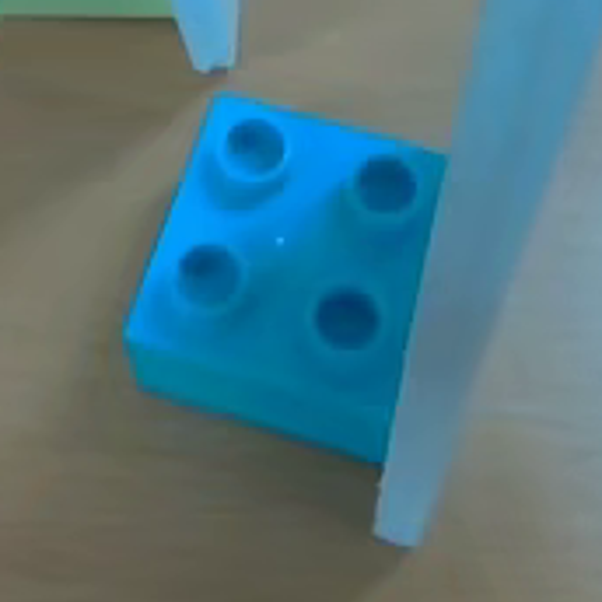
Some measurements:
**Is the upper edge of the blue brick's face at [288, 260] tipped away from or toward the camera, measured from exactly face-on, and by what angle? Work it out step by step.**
Normal (right, down, forward): x=-0.07, y=-0.22, z=-0.97
Result: 14° away from the camera

